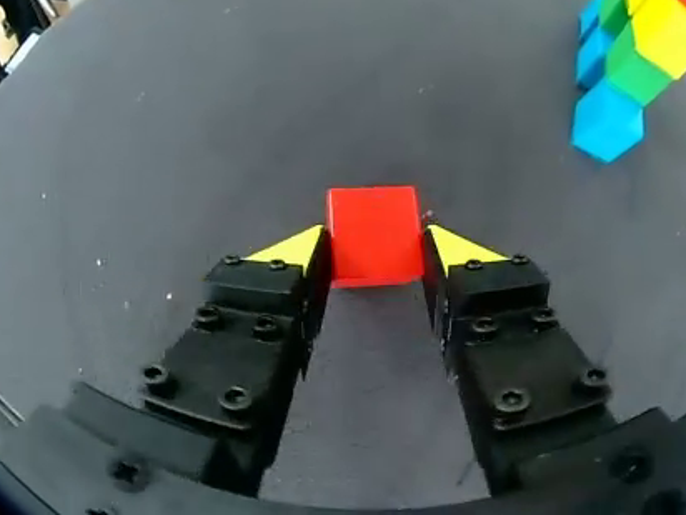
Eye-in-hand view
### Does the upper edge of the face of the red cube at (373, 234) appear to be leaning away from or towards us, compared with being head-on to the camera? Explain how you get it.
Normal (right, down, forward): [-0.01, -0.22, -0.98]
Result: Away.

